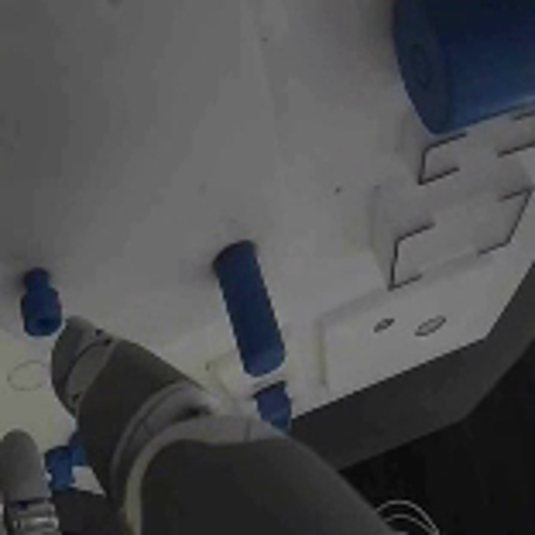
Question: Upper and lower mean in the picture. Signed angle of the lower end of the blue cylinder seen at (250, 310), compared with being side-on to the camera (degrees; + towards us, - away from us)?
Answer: 25

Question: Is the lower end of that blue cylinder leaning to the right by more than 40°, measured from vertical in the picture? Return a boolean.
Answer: False

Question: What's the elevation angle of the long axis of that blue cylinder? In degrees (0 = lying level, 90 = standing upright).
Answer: 88°

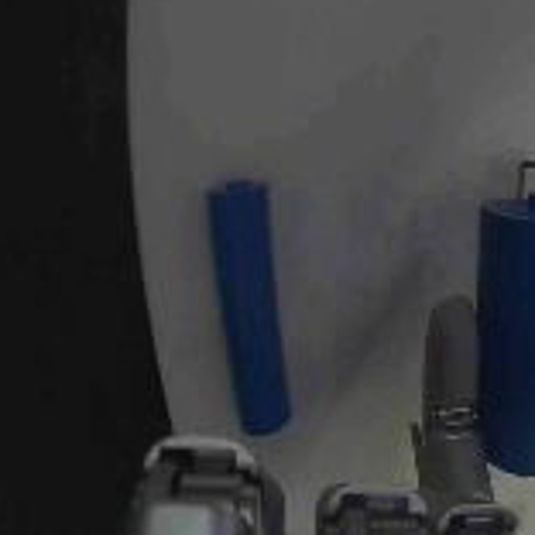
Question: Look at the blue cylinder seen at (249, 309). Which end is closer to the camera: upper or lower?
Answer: Upper

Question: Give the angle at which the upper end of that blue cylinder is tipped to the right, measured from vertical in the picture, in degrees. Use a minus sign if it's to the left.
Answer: -7

